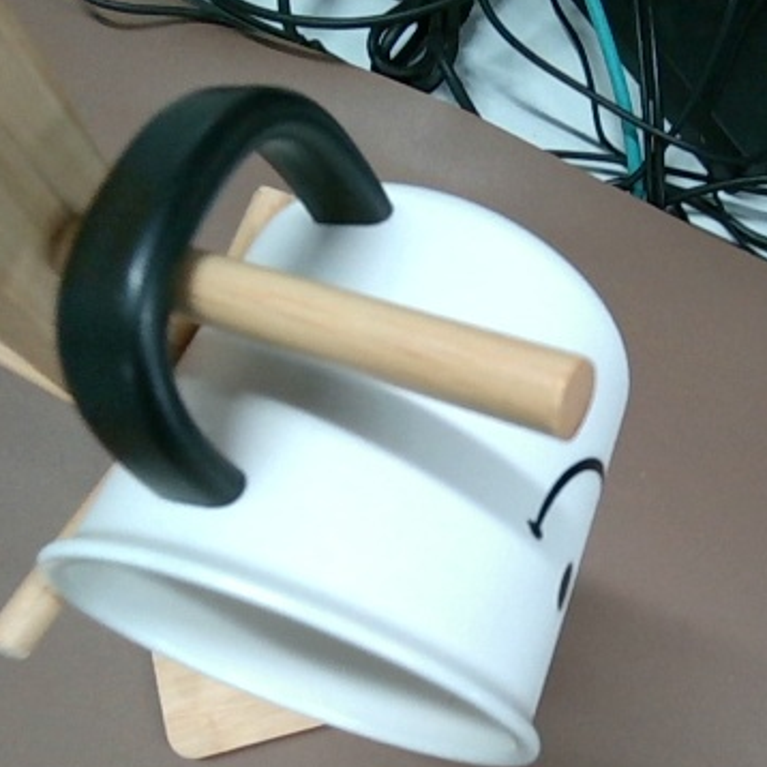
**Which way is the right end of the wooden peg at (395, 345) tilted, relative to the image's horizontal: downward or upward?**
Down

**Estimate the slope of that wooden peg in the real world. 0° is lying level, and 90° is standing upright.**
19°

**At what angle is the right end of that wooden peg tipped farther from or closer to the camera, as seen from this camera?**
33° closer

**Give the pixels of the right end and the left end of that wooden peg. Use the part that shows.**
(590, 403) and (183, 282)

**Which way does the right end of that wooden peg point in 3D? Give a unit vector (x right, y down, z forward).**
[0.82, 0.26, -0.51]

